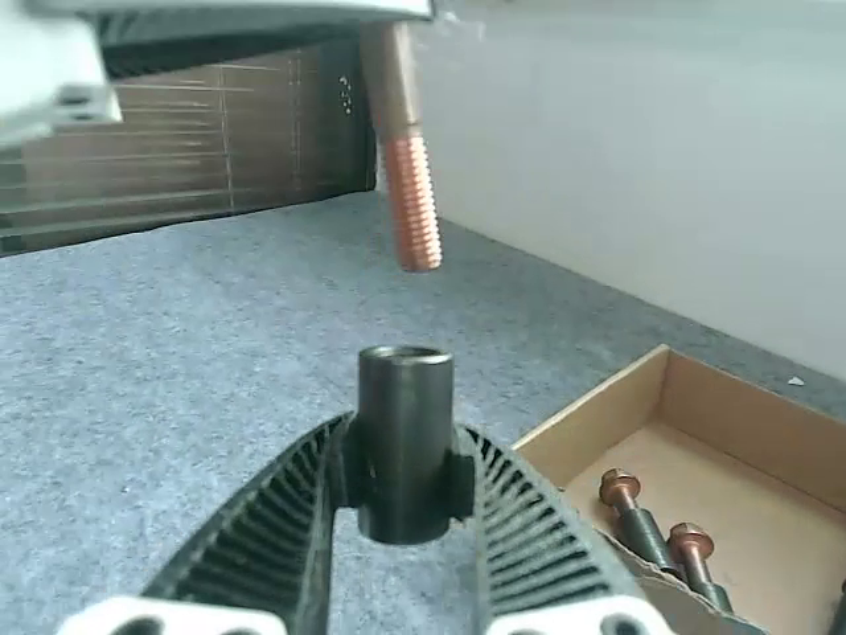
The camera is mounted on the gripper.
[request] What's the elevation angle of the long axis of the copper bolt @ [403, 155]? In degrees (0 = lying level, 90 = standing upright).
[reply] 70°.
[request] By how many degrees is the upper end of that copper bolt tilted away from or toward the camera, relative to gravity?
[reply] Away from the camera by 17°.
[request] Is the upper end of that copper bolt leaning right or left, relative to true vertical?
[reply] Left.
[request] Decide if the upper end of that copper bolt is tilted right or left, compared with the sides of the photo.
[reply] Left.
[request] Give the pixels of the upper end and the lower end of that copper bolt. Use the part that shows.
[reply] [380, 24] and [423, 271]
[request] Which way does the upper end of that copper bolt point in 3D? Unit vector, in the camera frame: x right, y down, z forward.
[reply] [-0.17, -0.97, -0.18]
